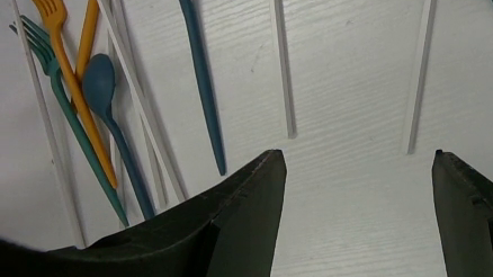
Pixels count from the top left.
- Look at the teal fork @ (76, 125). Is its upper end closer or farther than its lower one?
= Farther
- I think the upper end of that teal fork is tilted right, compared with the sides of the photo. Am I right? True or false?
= False
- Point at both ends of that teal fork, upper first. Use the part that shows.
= (25, 15) and (125, 227)
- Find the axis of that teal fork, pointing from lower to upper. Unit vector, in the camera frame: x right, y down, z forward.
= x=-0.45, y=-0.88, z=0.13
